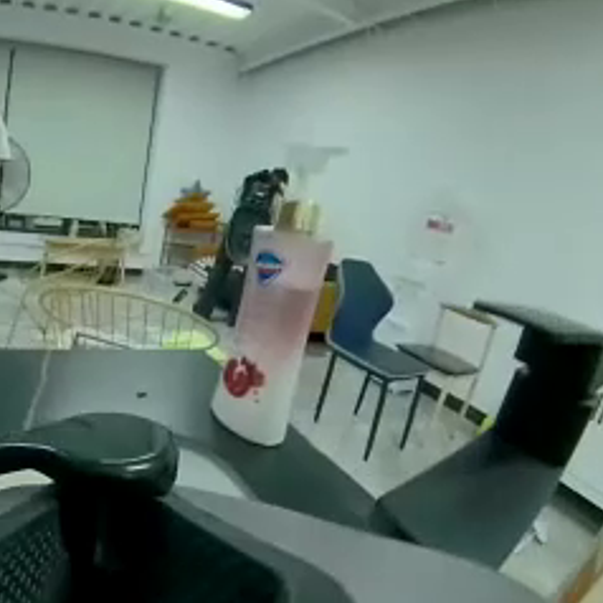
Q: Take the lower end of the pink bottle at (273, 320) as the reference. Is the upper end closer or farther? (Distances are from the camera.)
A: closer
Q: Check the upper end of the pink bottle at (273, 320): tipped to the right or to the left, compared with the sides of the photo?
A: right
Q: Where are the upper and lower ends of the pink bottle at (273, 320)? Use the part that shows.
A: (296, 199) and (242, 438)
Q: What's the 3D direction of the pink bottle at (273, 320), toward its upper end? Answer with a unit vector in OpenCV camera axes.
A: (0.22, -0.96, -0.15)
